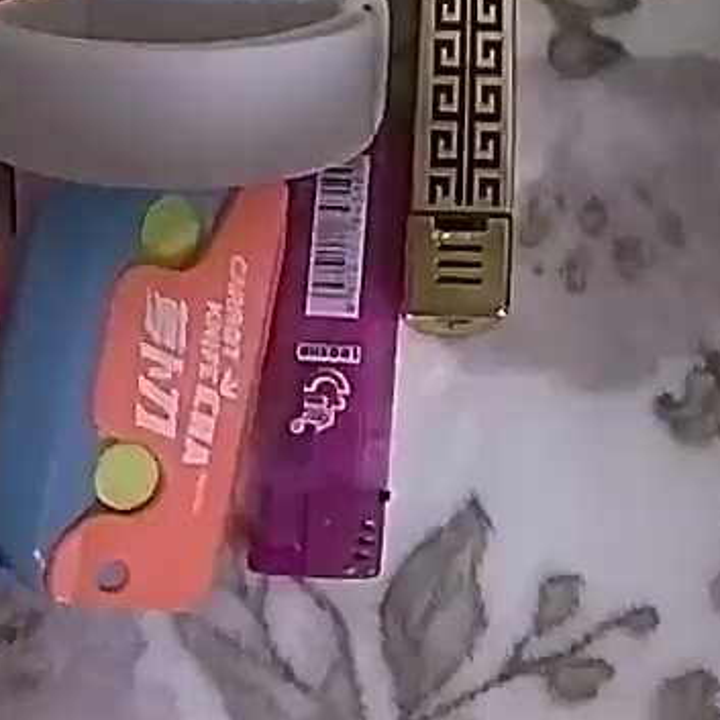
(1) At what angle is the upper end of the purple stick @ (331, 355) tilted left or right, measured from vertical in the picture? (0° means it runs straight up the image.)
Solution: Right by 7 degrees
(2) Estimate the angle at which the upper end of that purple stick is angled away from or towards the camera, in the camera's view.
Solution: Away by 3 degrees
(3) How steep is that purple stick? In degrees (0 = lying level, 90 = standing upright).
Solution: 0 degrees
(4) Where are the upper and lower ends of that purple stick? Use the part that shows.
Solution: (356, 127) and (301, 581)
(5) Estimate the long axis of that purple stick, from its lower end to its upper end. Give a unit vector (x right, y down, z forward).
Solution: [0.11, -0.99, 0.04]
